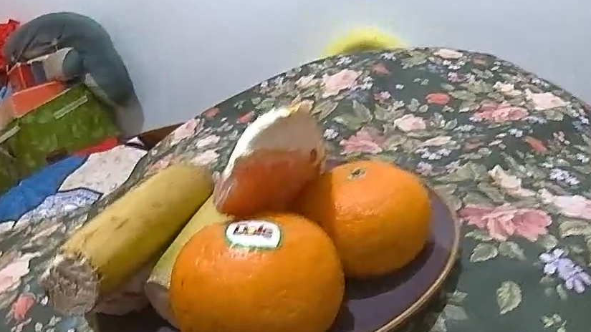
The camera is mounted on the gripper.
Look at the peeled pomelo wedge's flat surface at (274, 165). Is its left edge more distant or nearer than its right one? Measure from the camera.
Nearer.

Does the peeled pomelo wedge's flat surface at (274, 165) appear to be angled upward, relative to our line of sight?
Nope.

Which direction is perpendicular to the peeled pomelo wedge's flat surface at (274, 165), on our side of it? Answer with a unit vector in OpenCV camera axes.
[0.78, 0.48, -0.41]

